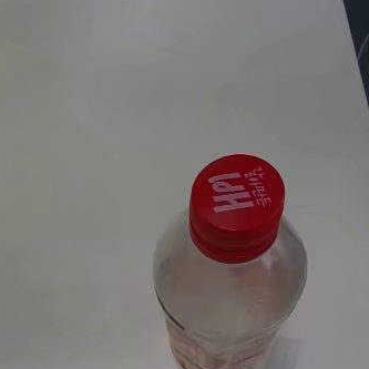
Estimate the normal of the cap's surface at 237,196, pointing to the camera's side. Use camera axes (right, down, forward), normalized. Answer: [-0.05, -0.53, -0.85]
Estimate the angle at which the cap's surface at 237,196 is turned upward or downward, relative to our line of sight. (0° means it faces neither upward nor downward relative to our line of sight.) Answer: 30 degrees up
